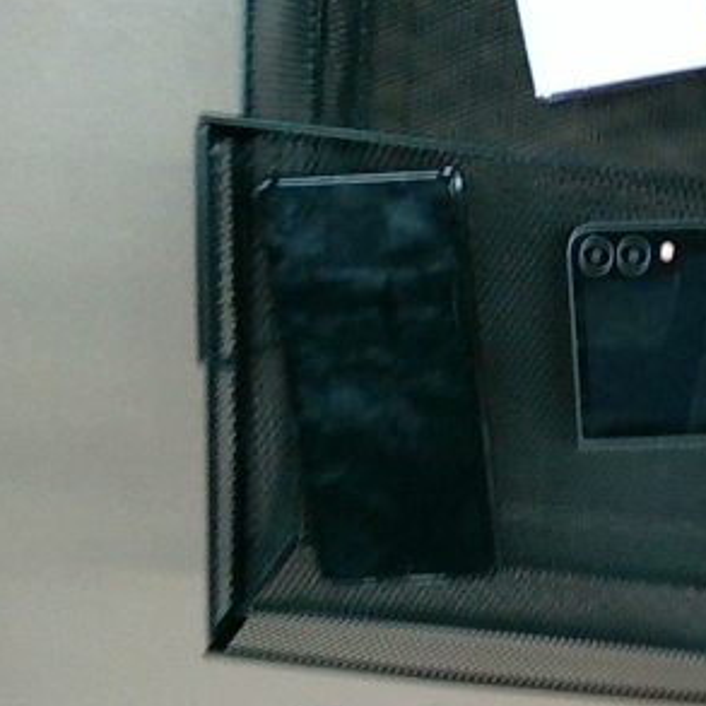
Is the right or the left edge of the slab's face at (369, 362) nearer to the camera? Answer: the right edge
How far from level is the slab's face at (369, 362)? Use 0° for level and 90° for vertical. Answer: 2 deg
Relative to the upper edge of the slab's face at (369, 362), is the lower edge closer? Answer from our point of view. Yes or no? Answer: no
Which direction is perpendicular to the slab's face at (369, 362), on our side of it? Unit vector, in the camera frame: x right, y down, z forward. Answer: [-0.30, 0.25, -0.92]
